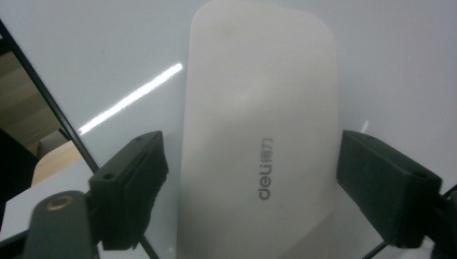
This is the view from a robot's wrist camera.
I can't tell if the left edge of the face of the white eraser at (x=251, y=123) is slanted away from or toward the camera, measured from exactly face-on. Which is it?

toward

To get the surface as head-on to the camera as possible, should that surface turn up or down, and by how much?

turn it 6° down

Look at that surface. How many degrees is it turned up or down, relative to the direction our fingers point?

22° up

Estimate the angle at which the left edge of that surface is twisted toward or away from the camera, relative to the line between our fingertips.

5° toward

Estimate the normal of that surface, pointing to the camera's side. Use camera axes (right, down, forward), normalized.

[0.09, -0.08, -0.99]

